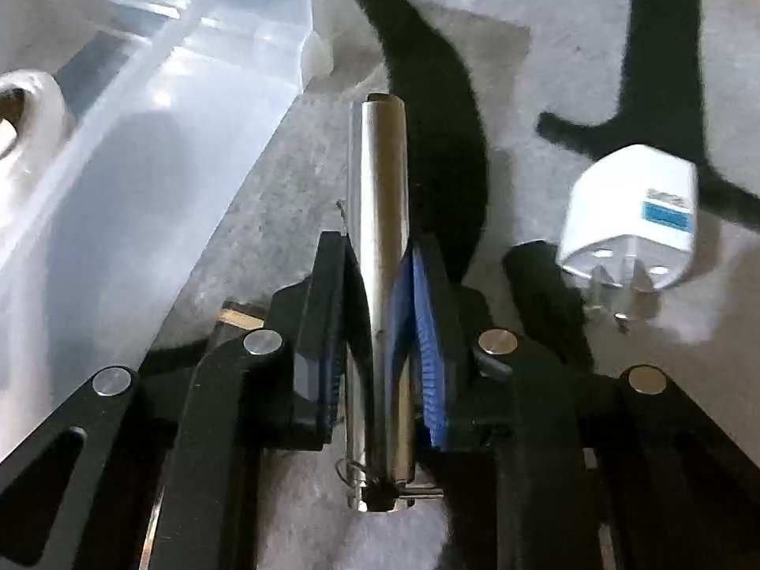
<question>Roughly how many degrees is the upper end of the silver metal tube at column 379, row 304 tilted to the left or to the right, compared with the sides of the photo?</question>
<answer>0 deg</answer>
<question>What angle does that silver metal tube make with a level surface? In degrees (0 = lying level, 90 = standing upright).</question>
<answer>6 deg</answer>
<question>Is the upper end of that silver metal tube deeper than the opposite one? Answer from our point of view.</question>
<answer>Yes</answer>
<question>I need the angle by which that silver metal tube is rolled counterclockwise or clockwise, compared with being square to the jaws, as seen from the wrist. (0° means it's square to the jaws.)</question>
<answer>0 deg</answer>
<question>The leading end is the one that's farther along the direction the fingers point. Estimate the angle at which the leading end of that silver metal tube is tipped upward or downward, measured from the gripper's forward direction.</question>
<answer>Up by 46 deg</answer>
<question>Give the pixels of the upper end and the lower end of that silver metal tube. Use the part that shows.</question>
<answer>column 379, row 94 and column 379, row 510</answer>
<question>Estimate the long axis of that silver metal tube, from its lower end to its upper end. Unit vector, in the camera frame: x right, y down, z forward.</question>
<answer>[0.00, -0.98, 0.18]</answer>
